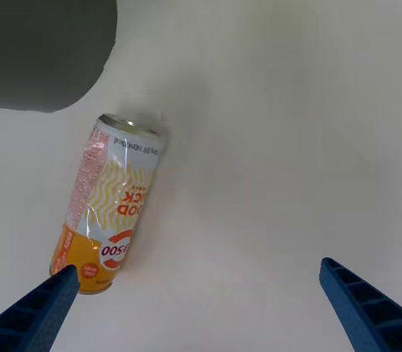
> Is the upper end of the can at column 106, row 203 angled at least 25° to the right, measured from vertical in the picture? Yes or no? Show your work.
Ends: upper column 131, row 121; lower column 79, row 291
Result: No.
